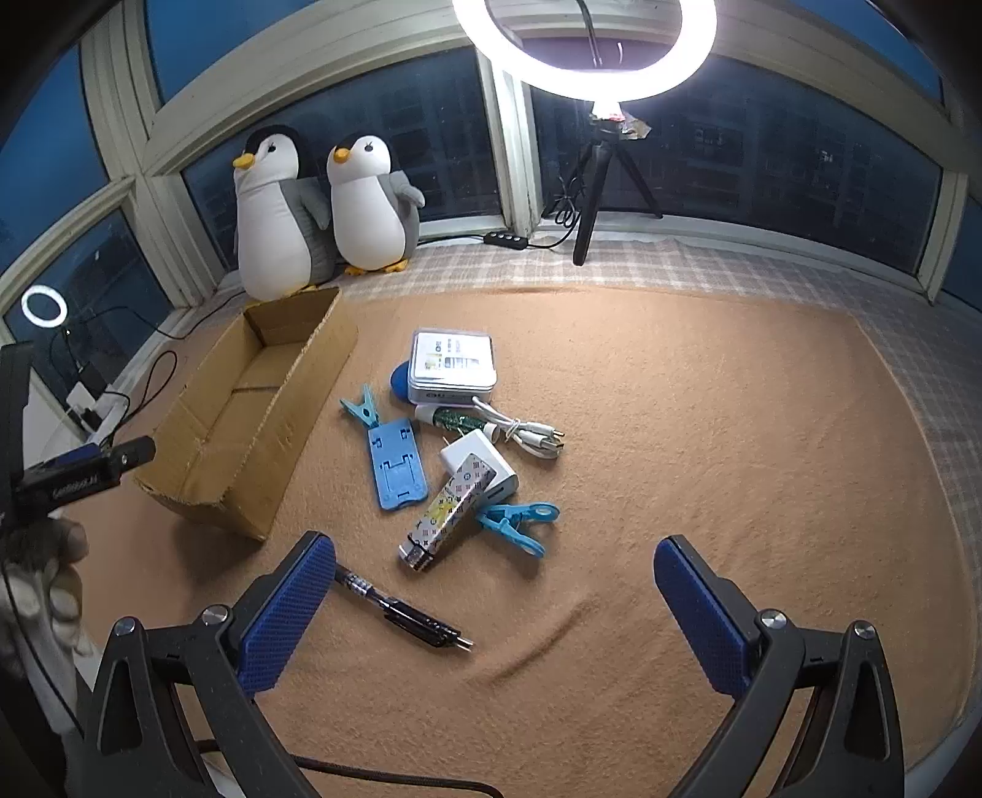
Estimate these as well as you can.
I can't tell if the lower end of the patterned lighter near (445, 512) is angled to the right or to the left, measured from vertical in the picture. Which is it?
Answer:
Left
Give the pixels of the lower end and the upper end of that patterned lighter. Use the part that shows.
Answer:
(406, 564) and (483, 461)
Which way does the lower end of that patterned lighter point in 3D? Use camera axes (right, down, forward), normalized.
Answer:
[-0.59, 0.80, -0.08]
